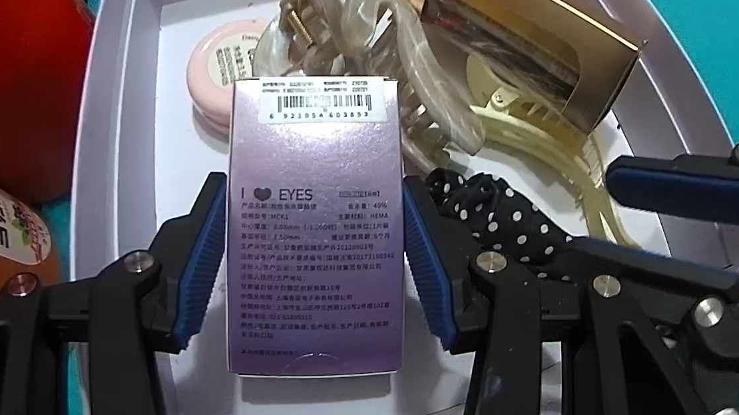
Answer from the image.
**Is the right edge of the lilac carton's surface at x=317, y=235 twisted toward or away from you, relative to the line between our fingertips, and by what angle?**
1° toward

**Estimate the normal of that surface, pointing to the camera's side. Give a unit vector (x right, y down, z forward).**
x=0.13, y=-0.16, z=-0.98

